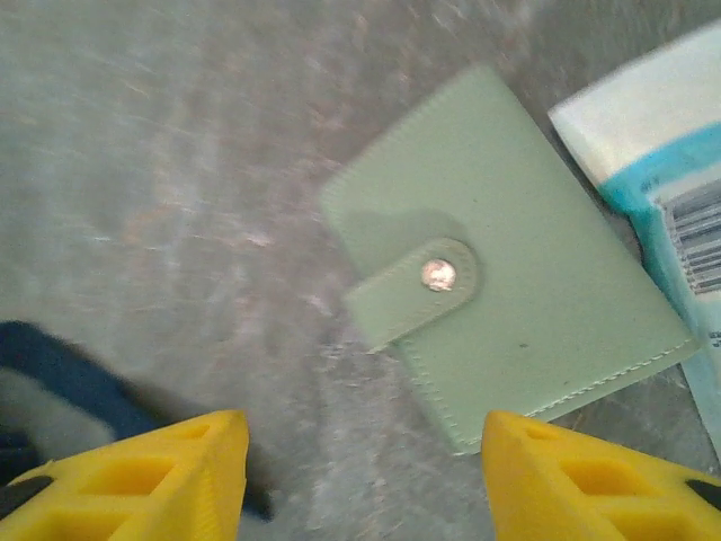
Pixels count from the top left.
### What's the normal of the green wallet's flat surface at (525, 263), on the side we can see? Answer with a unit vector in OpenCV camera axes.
(-0.41, -0.11, -0.90)

